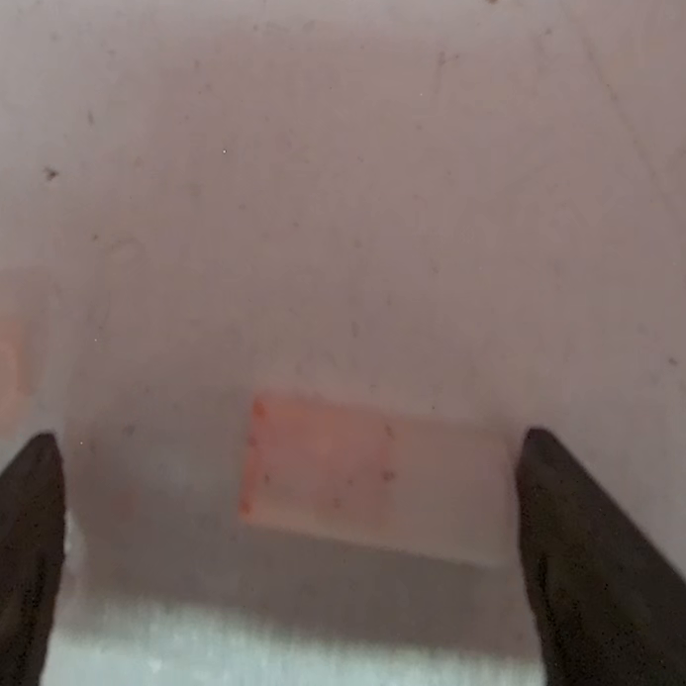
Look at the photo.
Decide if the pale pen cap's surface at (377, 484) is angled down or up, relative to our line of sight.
down

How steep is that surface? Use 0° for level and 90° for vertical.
1°

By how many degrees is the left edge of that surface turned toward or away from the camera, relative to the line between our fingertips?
away by 3°

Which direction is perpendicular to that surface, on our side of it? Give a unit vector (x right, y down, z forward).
(0.04, 0.33, -0.94)

